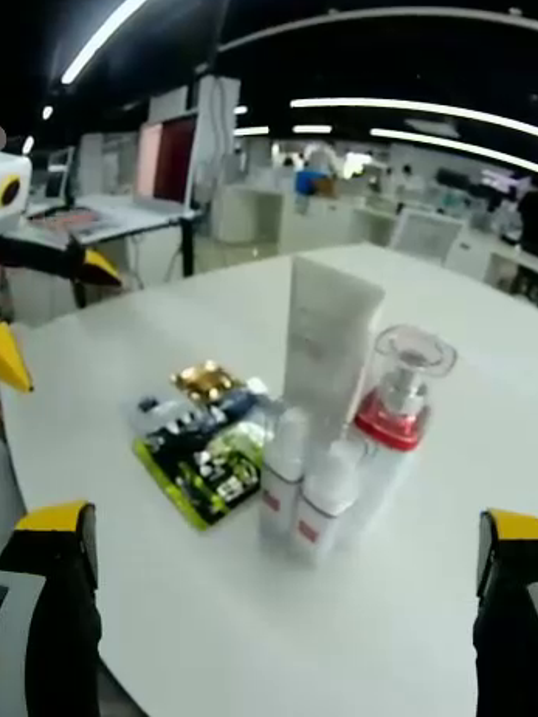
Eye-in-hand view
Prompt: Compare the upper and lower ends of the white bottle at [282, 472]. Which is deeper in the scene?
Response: the lower end

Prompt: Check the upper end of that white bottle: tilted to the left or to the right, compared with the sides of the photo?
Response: to the right

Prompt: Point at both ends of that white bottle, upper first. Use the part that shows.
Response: [293, 407] and [272, 536]

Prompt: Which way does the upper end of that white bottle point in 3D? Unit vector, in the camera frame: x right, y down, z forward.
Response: (0.09, -0.89, -0.45)

